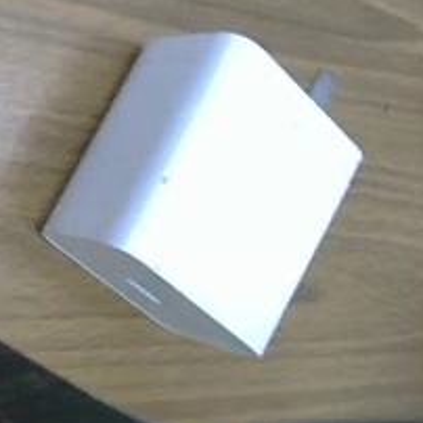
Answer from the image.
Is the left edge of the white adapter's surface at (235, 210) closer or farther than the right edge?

closer

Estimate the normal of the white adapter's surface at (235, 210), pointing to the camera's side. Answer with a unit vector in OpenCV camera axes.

[0.73, 0.10, -0.67]

